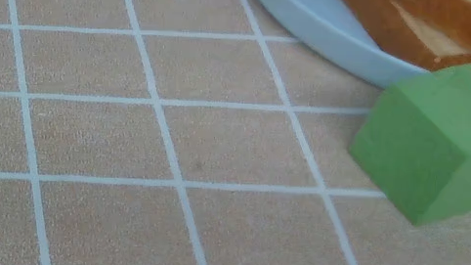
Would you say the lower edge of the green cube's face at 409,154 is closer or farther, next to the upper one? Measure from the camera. Farther.
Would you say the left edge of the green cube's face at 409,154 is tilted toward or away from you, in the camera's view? Away.
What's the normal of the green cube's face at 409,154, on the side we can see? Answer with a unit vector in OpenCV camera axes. x=-0.78, y=0.21, z=-0.59
